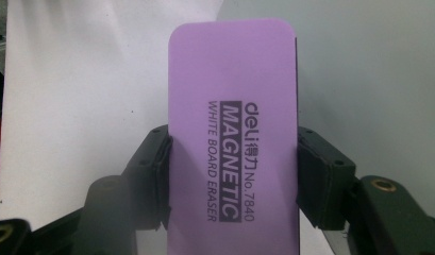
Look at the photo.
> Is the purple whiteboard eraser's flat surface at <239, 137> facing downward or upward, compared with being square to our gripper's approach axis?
Up
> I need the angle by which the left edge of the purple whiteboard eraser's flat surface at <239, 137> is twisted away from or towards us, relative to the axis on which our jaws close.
Away by 5°
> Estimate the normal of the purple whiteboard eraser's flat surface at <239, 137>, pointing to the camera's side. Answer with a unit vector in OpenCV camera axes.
[-0.04, -0.01, -1.00]
